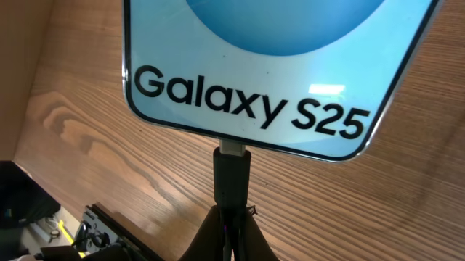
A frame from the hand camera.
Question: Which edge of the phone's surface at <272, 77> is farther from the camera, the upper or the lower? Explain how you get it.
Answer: Normal (right, down, forward): [-0.10, 0.37, -0.92]
Result: Lower

